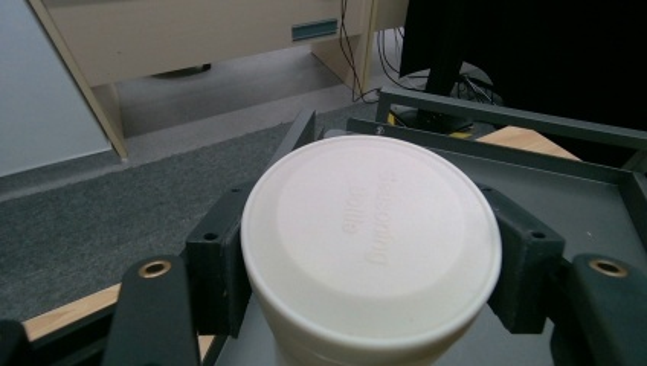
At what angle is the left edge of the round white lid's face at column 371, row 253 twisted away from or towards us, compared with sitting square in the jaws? 2° towards
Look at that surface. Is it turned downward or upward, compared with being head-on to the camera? Up
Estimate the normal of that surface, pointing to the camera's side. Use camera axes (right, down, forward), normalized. (0.03, -0.67, -0.74)
